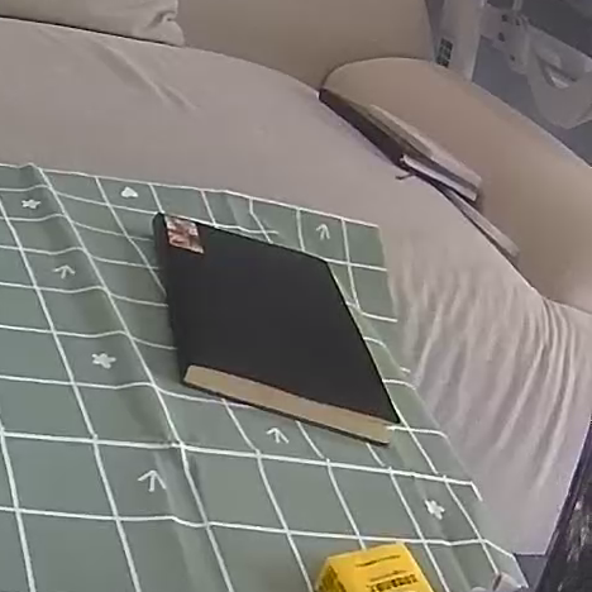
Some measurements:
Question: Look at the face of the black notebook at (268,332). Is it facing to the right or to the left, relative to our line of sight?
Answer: Right

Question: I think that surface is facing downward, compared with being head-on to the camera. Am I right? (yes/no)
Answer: No

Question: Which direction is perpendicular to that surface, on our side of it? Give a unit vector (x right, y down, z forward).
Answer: (0.35, -0.86, -0.38)

